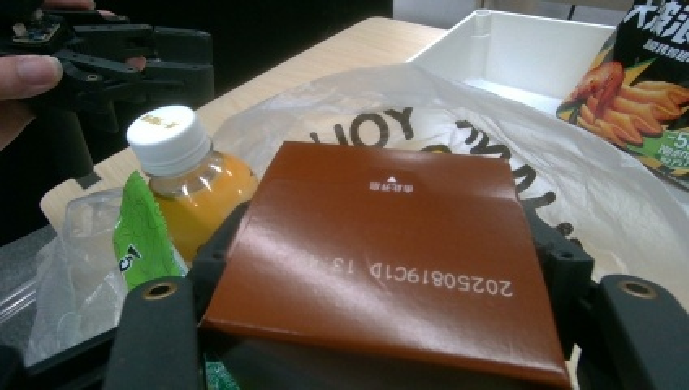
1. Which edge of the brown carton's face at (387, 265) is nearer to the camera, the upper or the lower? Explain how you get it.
Normal (right, down, forward): (-0.04, -0.71, -0.70)
Result: lower
